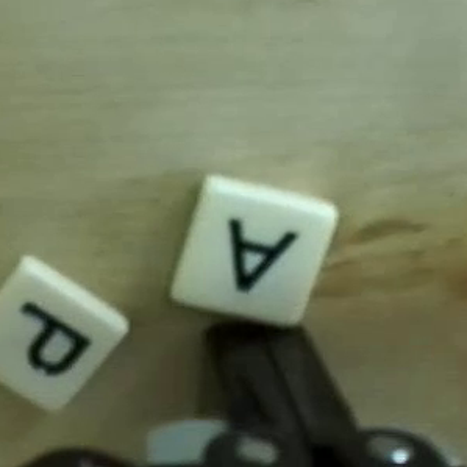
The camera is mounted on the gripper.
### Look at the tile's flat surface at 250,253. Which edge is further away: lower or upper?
The lower edge.

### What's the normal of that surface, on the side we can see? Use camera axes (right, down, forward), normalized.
x=0.10, y=0.38, z=-0.92

